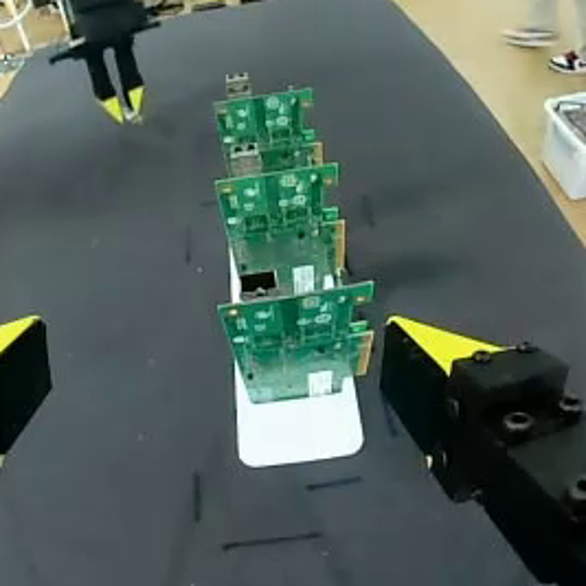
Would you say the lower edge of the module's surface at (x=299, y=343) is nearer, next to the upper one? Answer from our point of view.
nope
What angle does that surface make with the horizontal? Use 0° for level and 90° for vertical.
90°
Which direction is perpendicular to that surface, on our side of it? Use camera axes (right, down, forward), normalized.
x=0.13, y=0.82, z=-0.56
